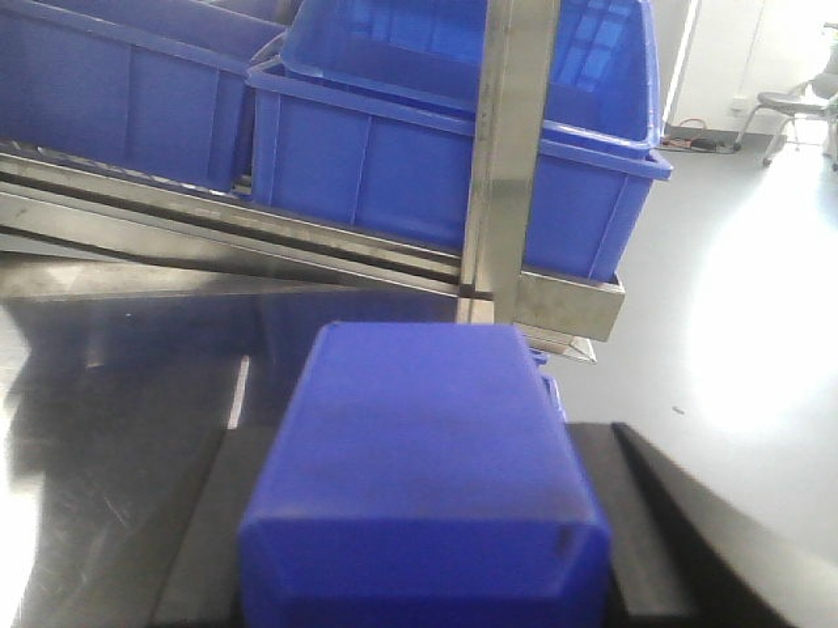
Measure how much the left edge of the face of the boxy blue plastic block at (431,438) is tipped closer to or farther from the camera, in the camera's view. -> 3 degrees farther
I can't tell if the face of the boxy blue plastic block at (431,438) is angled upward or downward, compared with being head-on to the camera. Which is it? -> up
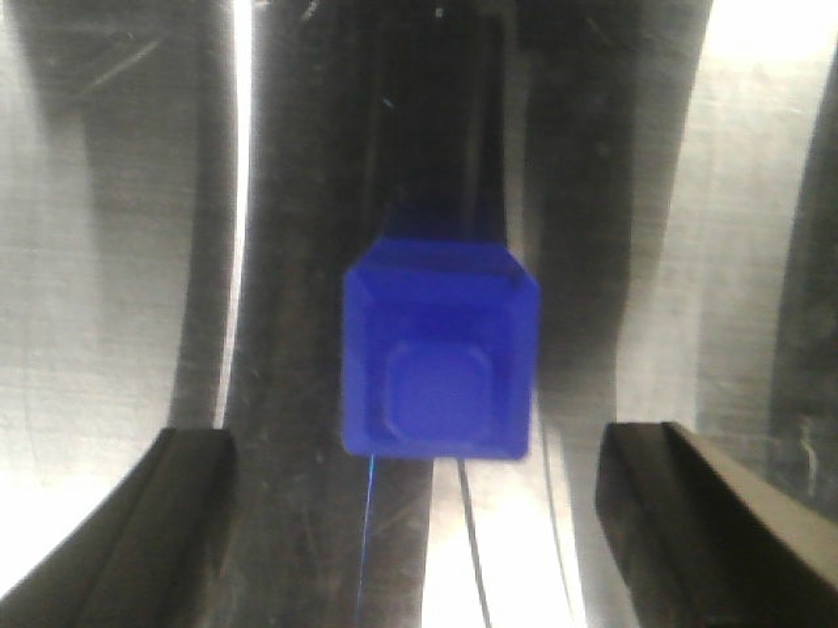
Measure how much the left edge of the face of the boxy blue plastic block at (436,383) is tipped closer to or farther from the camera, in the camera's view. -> 0 degrees
